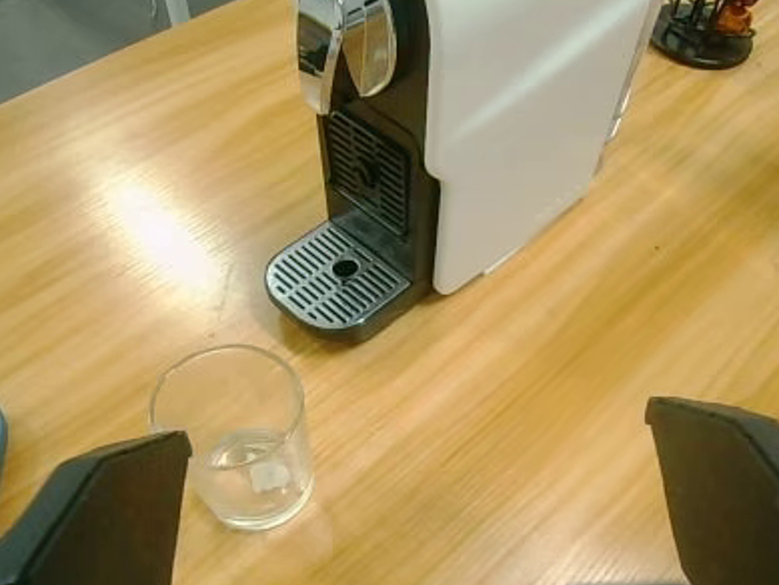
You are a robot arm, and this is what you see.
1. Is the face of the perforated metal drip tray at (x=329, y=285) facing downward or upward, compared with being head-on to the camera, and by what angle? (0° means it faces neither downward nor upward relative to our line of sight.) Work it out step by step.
Normal (right, down, forward): [0.03, -0.67, -0.74]
Result: Up by 43°
